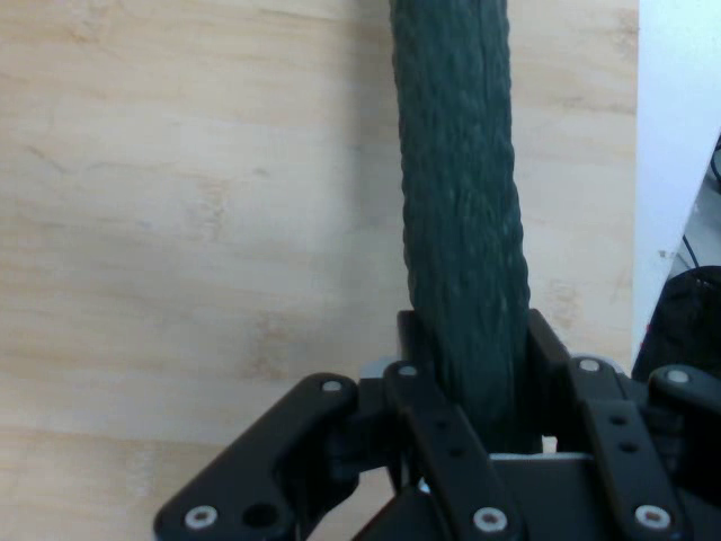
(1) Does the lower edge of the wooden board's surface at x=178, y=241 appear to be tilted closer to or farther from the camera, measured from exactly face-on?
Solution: closer
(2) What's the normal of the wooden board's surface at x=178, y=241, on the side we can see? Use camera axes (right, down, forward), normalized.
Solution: [0.08, -0.23, -0.97]
